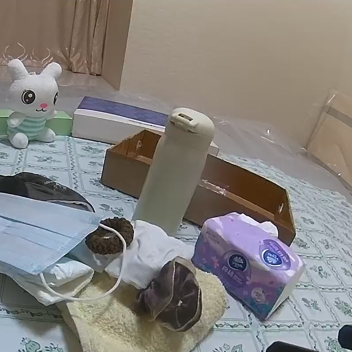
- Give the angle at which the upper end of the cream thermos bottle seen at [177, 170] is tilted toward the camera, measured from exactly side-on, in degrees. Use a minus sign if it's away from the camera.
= 17
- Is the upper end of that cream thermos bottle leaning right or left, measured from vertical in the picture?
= right
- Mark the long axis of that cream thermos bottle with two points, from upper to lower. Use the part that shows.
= [194, 110] and [156, 230]
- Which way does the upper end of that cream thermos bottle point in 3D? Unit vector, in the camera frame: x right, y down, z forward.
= (0.31, -0.90, -0.31)
